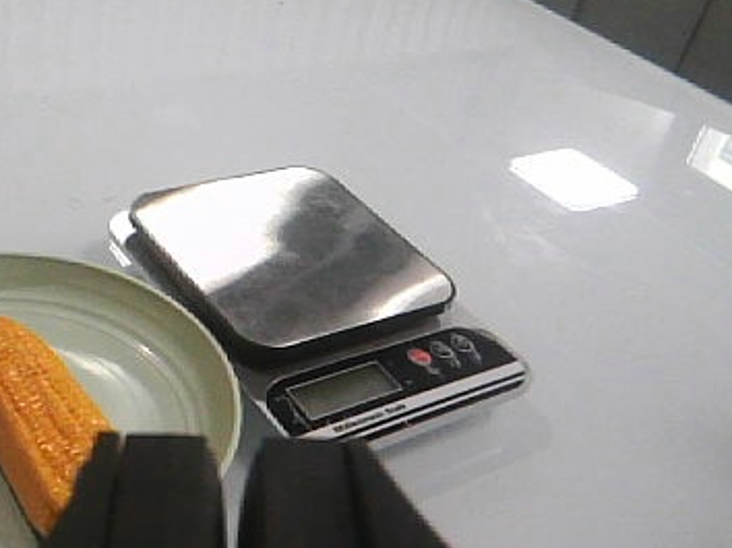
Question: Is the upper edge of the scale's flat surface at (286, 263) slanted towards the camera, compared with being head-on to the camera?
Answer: No.

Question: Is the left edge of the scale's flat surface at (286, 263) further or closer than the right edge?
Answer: Closer.

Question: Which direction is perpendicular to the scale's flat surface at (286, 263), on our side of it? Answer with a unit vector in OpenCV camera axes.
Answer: (0.23, -0.80, -0.55)

